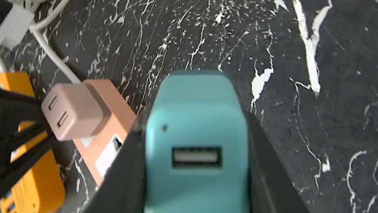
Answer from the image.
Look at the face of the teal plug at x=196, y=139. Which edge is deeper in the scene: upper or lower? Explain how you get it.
Normal (right, down, forward): x=-0.03, y=0.34, z=-0.94
Result: The lower edge
